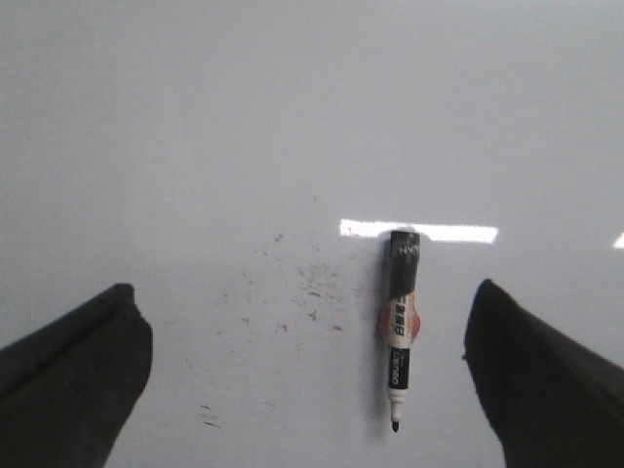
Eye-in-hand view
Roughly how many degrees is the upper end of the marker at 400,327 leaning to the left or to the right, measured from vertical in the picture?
To the right by 3°.

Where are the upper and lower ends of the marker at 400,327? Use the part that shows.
405,231 and 395,432

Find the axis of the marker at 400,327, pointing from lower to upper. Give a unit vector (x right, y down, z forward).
x=0.07, y=-1.00, z=0.05

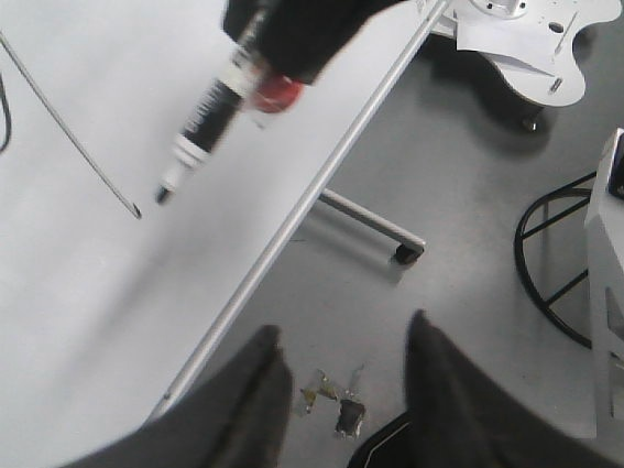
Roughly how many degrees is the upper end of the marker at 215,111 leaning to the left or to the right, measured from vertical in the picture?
To the right by 31°.

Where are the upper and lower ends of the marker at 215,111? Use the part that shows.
272,15 and 159,204

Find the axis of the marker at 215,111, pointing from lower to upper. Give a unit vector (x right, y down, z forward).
x=0.54, y=-0.82, z=-0.19

